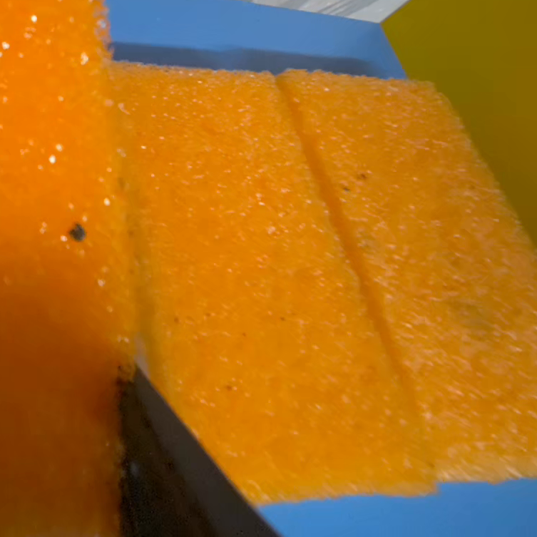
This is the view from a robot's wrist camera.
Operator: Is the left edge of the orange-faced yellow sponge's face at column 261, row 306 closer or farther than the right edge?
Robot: Closer
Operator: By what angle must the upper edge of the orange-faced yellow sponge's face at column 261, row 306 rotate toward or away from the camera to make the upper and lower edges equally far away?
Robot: Turn it toward the camera by 15 degrees
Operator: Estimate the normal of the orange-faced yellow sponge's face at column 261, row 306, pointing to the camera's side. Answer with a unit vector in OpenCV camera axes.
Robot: [0.60, -0.27, -0.76]
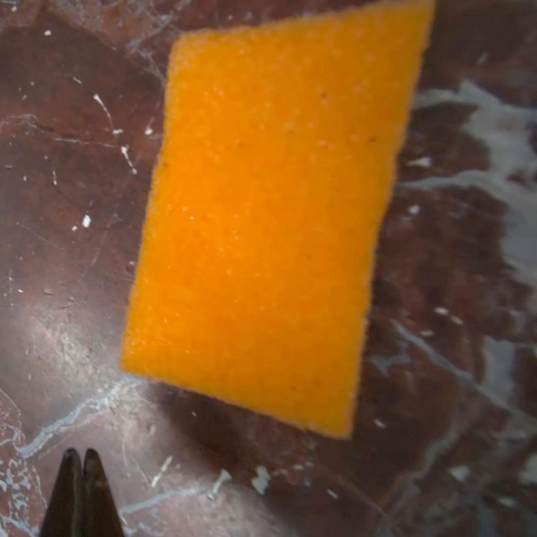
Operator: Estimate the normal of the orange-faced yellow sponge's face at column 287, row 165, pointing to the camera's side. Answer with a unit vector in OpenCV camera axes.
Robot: [0.06, -0.10, -0.99]
